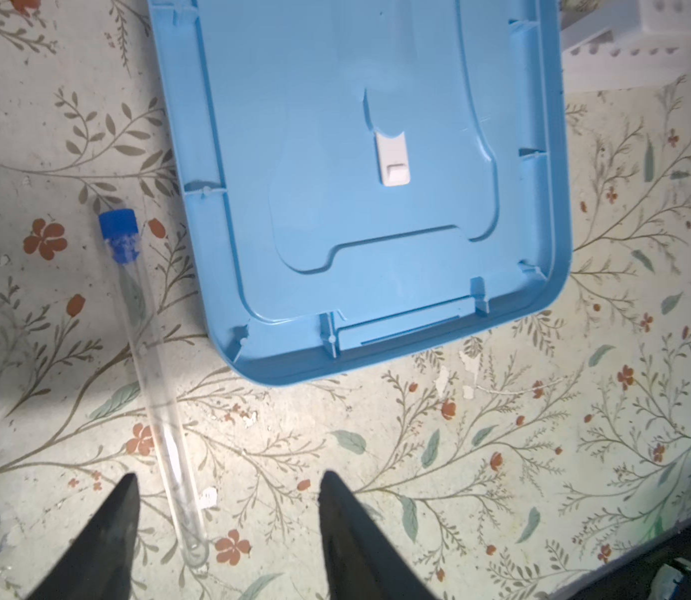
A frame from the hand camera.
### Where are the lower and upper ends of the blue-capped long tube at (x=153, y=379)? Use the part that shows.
(x=201, y=574) and (x=112, y=210)

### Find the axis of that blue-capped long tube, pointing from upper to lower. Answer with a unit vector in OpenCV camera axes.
[0.16, 0.97, 0.20]

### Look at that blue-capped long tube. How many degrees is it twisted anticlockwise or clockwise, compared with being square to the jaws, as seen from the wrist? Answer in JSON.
{"direction": "anticlockwise", "degrees": 13}

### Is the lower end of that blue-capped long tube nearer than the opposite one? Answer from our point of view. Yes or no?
no

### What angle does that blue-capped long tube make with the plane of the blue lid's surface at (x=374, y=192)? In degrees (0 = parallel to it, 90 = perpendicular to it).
2 deg

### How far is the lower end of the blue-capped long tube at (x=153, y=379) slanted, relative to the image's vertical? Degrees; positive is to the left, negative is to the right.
-14

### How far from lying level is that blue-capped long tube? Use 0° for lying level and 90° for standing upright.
2 deg

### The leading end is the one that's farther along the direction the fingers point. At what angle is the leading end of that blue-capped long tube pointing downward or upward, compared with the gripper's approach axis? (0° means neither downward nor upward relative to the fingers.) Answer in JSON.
{"direction": "up", "degrees": 71}

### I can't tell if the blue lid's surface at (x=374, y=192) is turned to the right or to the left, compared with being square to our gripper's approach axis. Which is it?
right

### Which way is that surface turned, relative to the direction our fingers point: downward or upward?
up

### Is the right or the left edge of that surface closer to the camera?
the left edge

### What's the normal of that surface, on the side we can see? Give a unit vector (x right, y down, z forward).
[0.58, 0.04, -0.81]

